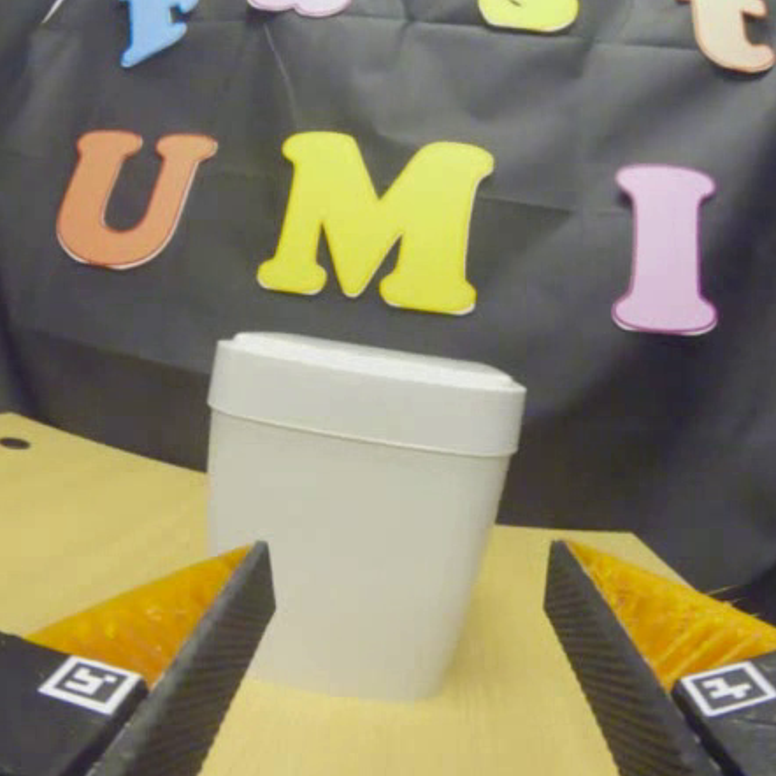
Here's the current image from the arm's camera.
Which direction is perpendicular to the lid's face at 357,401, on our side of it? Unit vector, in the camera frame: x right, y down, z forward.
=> x=-0.03, y=0.13, z=-0.99
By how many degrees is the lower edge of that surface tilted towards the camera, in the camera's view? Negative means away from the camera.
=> -9
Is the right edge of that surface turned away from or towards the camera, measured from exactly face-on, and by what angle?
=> towards by 5°
